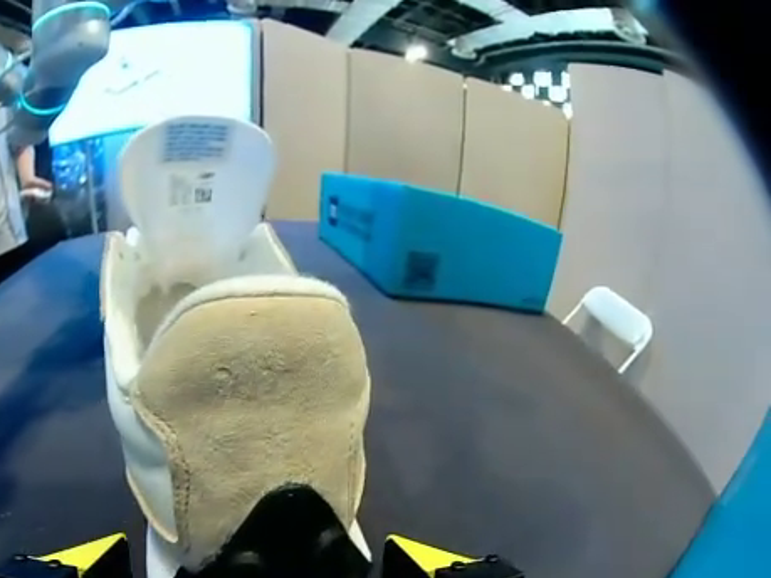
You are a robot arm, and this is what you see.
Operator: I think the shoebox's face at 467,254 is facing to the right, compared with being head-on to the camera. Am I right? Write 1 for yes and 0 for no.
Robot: 1
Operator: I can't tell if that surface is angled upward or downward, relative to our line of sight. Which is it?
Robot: downward
